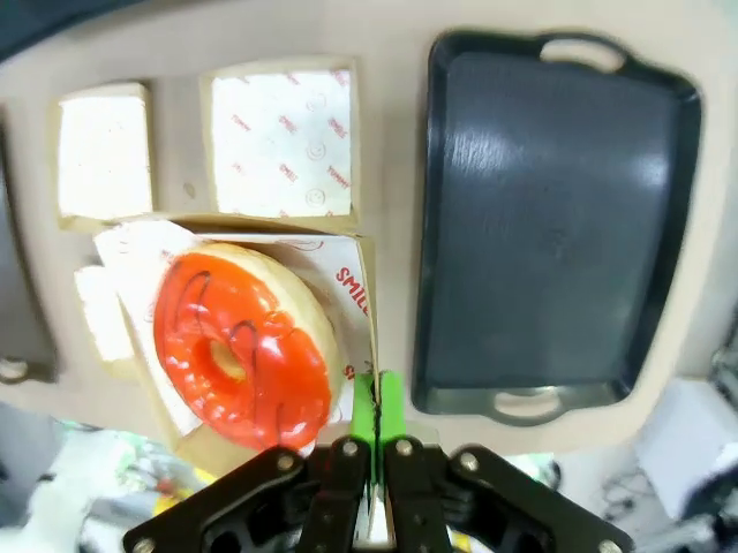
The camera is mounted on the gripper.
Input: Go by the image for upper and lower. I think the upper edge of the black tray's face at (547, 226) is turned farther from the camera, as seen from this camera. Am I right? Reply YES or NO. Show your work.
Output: Normal (right, down, forward): x=-0.02, y=0.41, z=-0.91
Result: NO
